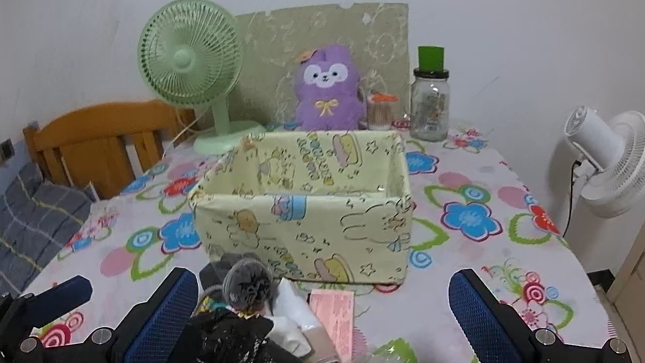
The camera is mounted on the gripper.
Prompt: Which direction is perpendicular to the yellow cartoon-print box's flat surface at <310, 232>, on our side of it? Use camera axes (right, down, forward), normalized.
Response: (-0.13, 0.50, -0.86)

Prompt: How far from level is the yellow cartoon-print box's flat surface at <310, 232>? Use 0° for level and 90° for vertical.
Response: 89 degrees

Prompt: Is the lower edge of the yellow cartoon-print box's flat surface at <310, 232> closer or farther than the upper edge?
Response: Farther

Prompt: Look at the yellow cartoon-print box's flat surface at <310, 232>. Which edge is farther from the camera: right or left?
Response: Left

